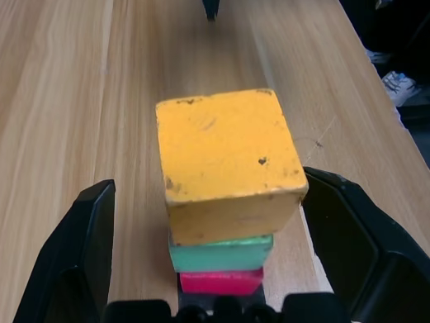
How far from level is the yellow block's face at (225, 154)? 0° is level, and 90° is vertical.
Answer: 1°
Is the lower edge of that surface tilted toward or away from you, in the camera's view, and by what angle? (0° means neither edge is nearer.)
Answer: toward me by 34°
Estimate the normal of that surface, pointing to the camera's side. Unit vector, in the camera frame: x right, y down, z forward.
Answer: x=0.03, y=-0.54, z=-0.84
